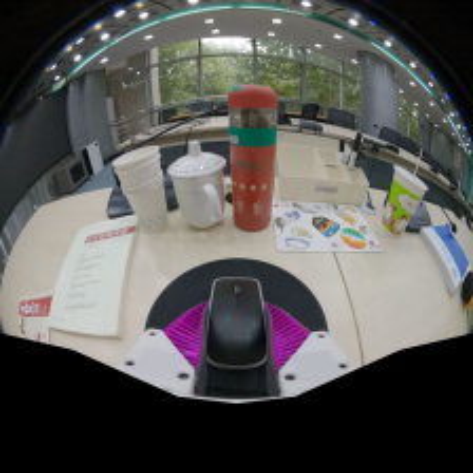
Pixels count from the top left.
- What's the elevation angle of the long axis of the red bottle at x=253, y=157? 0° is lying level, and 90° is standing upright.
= 87°
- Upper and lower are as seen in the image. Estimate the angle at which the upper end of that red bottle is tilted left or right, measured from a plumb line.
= 0°
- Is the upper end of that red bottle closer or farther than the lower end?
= Closer
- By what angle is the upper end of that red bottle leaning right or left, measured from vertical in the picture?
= 0°
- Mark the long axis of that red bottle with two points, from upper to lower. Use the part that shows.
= x=252, y=85 and x=252, y=231
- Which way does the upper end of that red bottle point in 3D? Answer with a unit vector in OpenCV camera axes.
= x=-0.03, y=-0.76, z=-0.64
